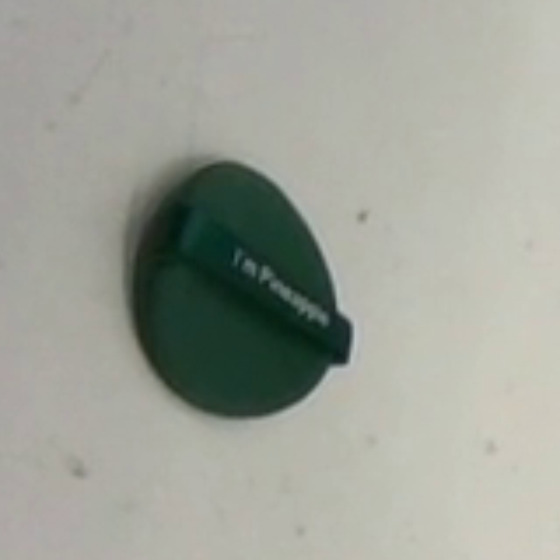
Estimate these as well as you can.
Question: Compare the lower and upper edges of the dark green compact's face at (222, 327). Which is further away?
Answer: lower

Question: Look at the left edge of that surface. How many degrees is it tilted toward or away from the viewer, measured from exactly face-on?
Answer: 43° toward

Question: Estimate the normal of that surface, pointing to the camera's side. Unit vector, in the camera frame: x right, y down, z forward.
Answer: [0.68, 0.22, -0.70]

